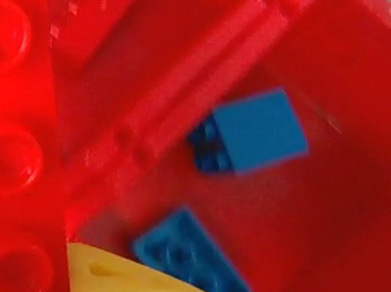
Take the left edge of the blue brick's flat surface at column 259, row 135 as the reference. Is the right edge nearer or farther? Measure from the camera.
Farther
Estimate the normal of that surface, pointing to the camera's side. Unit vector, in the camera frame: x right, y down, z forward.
[0.42, -0.09, -0.90]
